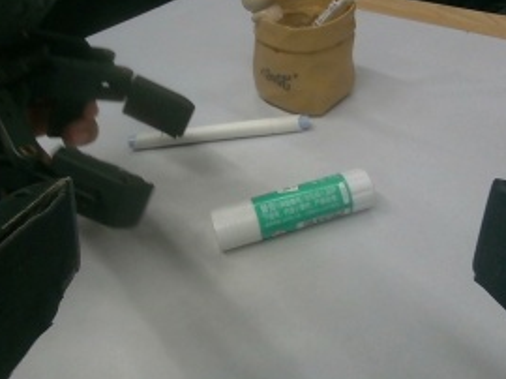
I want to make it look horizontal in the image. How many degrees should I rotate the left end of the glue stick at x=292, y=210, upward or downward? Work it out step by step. Ends: left x=215, y=233; right x=372, y=185
Result: Turn it 17° up
